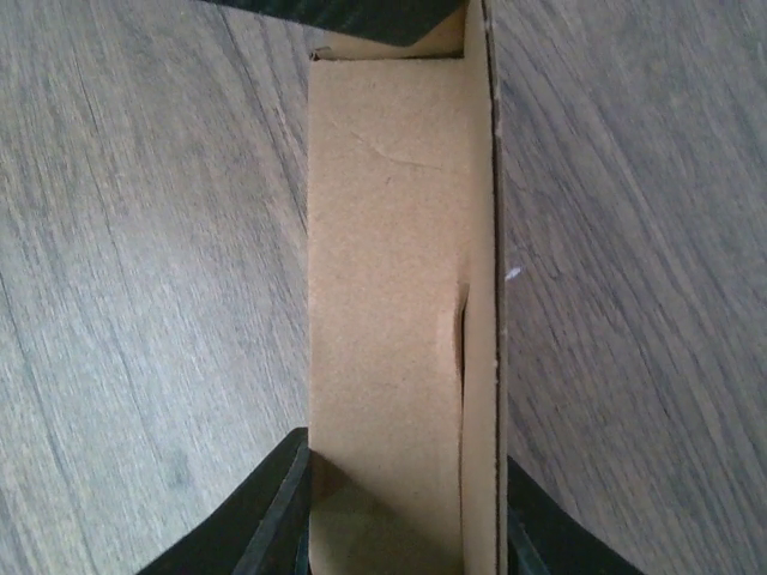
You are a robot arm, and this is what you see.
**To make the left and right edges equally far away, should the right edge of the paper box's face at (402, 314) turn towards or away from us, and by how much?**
Turn it 1 deg away from us.

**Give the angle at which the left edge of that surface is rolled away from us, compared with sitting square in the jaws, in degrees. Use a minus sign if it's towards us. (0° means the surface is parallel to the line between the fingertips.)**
2

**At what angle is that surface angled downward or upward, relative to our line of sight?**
0 deg.

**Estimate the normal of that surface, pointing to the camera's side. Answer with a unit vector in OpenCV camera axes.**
(-0.05, -0.06, -1.00)

